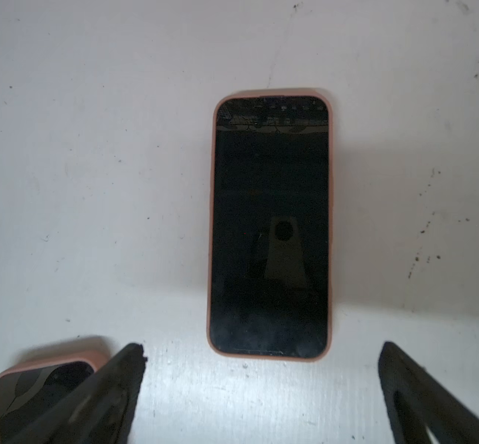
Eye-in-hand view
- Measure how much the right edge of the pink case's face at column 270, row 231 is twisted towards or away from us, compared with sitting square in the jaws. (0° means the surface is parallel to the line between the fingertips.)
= 5 deg towards us
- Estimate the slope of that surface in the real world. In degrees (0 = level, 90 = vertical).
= 1 deg
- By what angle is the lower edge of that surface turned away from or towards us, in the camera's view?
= 1 deg towards us
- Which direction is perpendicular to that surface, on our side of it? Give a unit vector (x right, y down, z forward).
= x=-0.15, y=-0.05, z=-0.99
